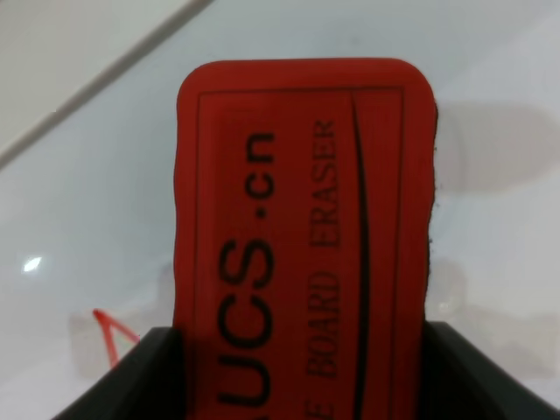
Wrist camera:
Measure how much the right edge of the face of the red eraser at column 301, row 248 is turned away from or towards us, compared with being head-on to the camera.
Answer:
towards by 6°
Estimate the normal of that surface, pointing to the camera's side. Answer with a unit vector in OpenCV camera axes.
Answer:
(-0.14, 0.05, -0.99)
